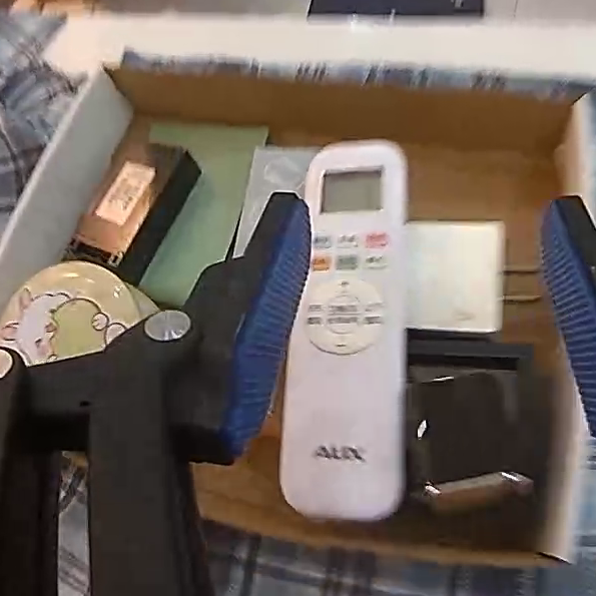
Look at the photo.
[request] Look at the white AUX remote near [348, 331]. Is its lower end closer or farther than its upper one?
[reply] closer
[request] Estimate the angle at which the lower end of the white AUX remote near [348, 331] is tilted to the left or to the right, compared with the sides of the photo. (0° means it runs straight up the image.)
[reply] left by 4 degrees
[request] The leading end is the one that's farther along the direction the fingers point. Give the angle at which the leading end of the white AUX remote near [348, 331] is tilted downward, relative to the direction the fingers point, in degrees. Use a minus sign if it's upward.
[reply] -33
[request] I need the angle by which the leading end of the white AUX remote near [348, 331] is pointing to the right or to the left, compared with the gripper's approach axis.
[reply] right by 1 degree
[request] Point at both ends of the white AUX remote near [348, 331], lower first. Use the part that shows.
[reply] [338, 520] and [363, 140]
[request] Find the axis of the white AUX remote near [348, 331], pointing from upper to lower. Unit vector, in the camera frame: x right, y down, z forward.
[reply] (-0.11, 0.94, -0.32)
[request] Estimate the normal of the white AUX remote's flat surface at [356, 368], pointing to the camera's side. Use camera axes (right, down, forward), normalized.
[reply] (-0.28, -0.34, -0.90)
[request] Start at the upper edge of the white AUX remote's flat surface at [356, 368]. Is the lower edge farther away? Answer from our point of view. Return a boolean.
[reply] false
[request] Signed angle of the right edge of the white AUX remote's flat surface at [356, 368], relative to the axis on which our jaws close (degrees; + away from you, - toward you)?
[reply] -7
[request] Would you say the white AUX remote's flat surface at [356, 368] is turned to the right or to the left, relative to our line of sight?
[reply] left
